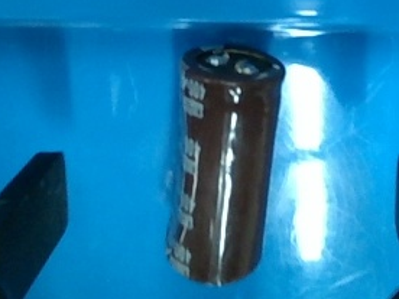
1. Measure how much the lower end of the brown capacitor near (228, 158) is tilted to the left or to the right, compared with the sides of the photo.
Left by 5°.
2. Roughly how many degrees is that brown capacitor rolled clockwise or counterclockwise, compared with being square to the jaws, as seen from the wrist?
CW by 7°.
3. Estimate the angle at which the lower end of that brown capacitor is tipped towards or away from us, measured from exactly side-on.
Away by 28°.
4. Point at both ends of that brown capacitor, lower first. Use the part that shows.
(216, 285) and (239, 45)
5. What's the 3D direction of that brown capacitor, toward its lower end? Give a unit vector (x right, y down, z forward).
[-0.07, 0.89, 0.44]
